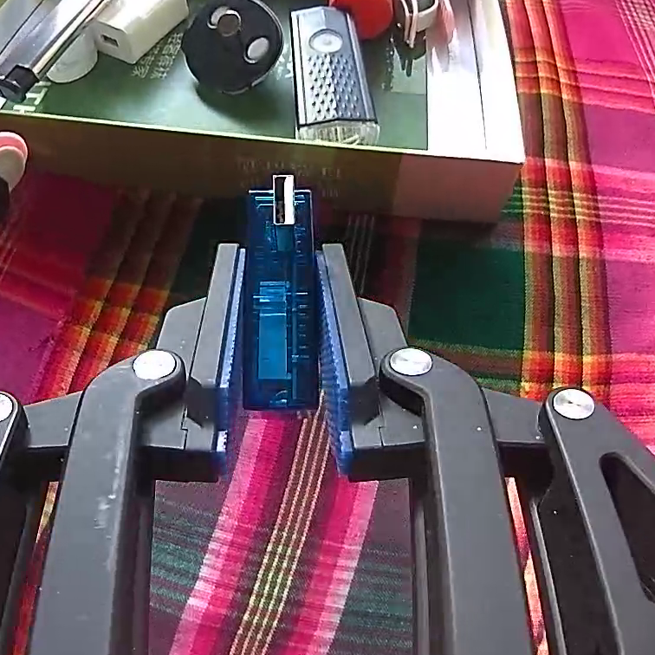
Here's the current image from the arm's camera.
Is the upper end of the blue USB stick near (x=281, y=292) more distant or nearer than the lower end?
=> more distant
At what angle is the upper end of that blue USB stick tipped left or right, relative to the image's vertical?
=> 1° right
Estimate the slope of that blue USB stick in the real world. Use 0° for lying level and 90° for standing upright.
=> 9°
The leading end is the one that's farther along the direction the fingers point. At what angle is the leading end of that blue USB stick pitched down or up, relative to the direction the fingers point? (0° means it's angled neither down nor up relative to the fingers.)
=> 42° up
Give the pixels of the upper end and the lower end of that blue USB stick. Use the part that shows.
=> (x=283, y=175) and (x=280, y=409)
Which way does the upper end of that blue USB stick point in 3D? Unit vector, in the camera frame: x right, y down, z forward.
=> x=-0.02, y=-0.98, z=0.19
